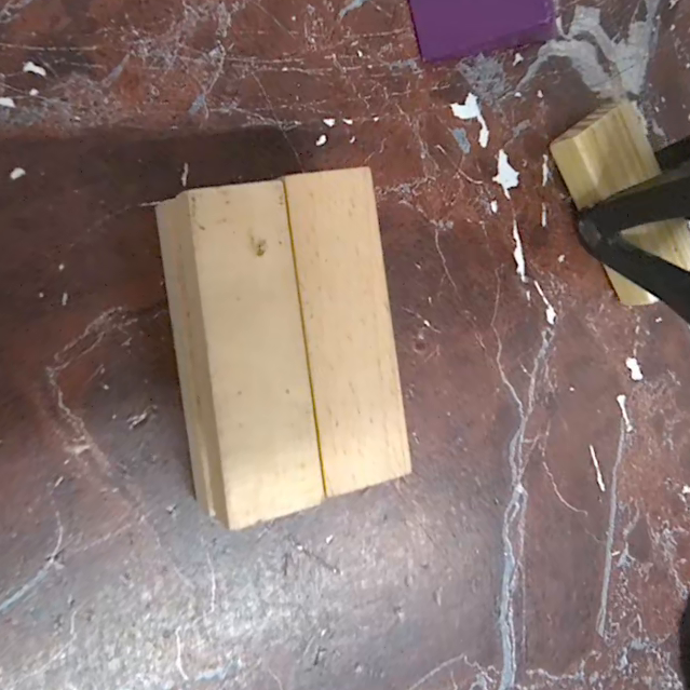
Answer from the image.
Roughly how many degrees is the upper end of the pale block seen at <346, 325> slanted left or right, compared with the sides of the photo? 7 degrees left
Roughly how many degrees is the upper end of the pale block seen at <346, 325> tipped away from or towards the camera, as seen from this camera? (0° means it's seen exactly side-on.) 6 degrees towards
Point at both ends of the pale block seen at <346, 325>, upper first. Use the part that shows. <326, 170> and <367, 489>
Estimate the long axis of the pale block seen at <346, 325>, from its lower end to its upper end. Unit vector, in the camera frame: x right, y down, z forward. [-0.14, -0.98, -0.12]
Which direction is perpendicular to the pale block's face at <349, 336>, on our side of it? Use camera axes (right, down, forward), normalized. [0.42, 0.05, -0.91]
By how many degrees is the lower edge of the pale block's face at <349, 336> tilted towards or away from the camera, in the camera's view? 3 degrees away
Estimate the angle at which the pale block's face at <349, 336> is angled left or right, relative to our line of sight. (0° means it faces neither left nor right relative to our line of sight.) 25 degrees right
